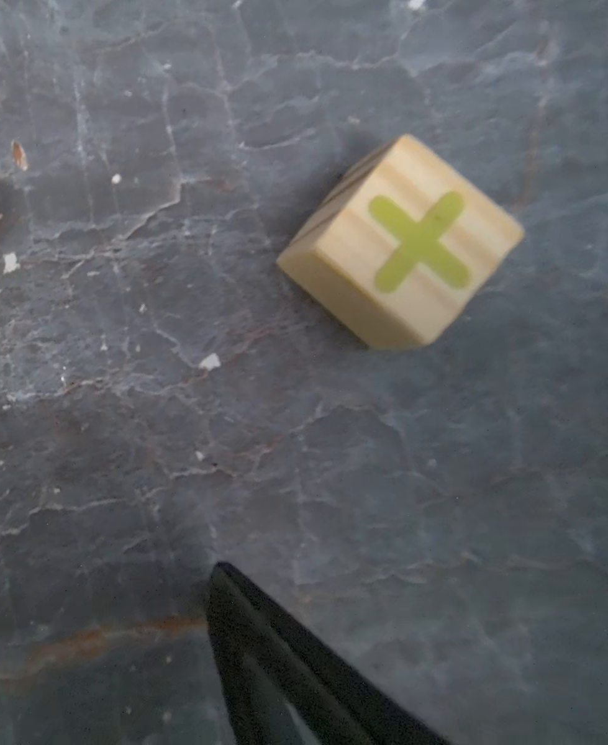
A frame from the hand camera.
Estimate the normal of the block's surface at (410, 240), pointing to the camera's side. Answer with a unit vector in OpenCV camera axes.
[0.53, 0.03, -0.85]
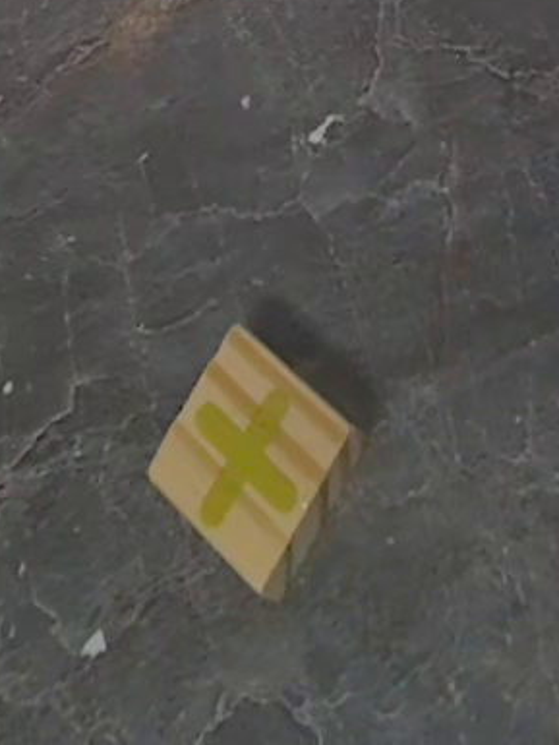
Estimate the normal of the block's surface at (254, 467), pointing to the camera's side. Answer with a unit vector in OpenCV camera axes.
[-0.28, -0.18, -0.94]
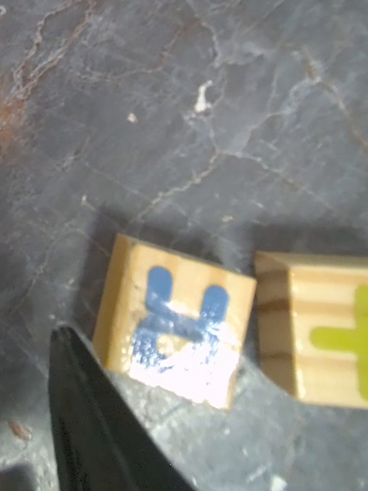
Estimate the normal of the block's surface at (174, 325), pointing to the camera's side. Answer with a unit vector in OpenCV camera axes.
[0.39, 0.11, -0.91]
